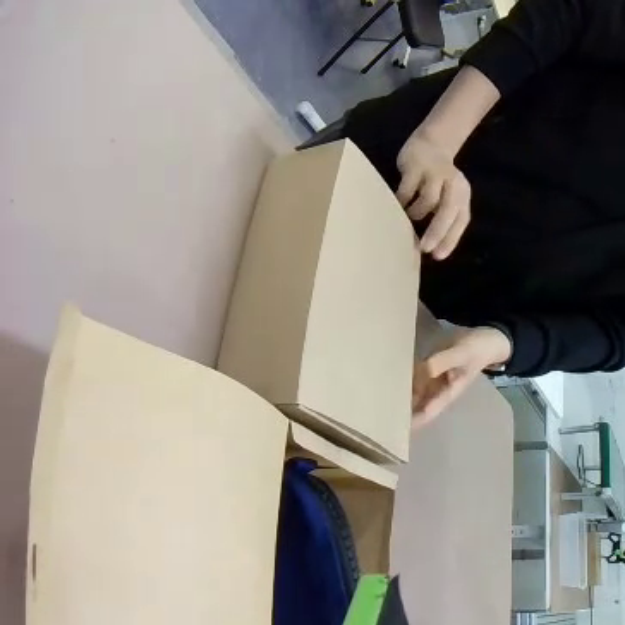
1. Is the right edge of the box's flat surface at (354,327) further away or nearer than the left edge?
Further away
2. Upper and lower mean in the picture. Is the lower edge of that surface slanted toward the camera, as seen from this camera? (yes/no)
Yes
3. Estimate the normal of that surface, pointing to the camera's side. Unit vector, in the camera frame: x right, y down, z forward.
x=0.83, y=-0.12, z=-0.55
